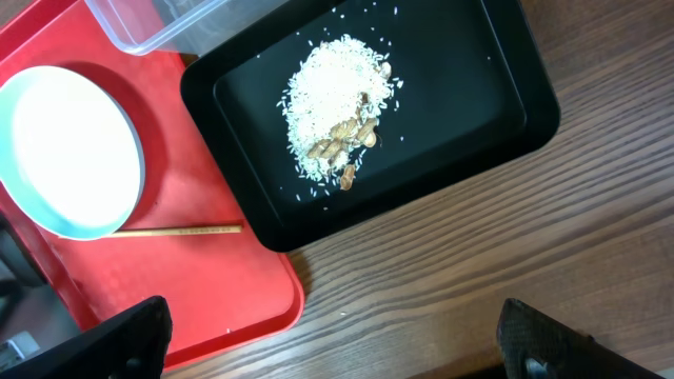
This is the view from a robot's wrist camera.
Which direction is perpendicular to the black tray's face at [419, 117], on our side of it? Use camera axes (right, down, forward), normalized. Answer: [-0.17, 0.24, -0.96]
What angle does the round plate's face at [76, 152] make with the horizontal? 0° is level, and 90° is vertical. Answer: 0 deg.
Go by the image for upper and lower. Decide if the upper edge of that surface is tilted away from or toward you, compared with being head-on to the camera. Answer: Toward.
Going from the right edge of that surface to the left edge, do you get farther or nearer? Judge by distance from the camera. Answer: Farther.
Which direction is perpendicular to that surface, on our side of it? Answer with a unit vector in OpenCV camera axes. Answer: [-0.17, 0.25, -0.95]
